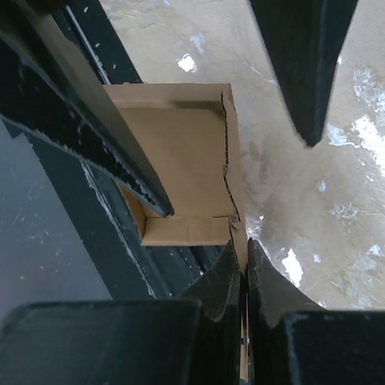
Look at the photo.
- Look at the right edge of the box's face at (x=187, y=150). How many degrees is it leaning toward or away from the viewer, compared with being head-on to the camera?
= 3 degrees toward the viewer
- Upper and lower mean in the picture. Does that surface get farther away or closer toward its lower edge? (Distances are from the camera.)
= farther away
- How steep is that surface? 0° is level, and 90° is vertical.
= 54 degrees
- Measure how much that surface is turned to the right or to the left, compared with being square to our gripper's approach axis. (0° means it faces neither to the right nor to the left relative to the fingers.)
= 4 degrees to the right
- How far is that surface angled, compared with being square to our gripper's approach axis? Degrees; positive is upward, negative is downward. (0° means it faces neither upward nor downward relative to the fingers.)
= -9
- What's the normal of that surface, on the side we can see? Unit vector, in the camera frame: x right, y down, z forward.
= (-0.01, 0.84, -0.55)
